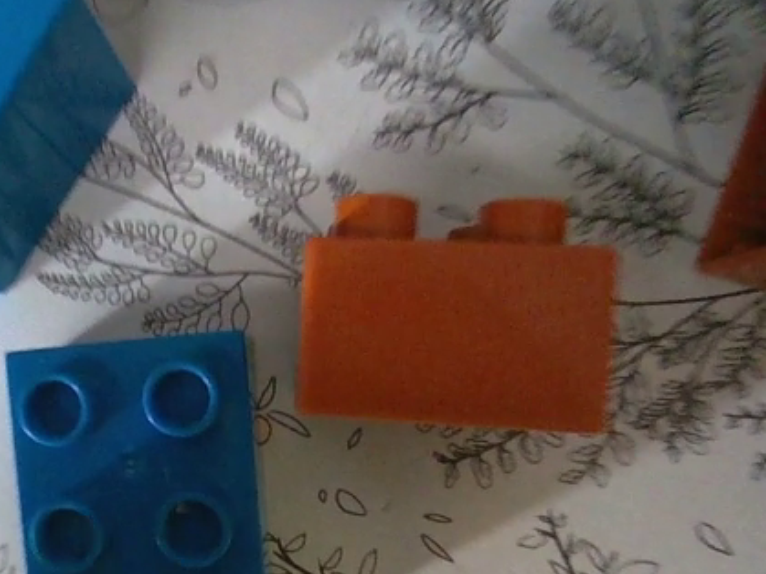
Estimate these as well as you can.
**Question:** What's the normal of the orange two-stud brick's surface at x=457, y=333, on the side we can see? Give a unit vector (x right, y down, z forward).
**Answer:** x=0.11, y=-0.12, z=-0.99

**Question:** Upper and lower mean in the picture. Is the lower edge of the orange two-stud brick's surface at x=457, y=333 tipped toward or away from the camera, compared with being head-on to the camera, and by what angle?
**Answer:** 3° toward

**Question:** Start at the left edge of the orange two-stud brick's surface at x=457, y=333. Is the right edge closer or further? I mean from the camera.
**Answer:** Further

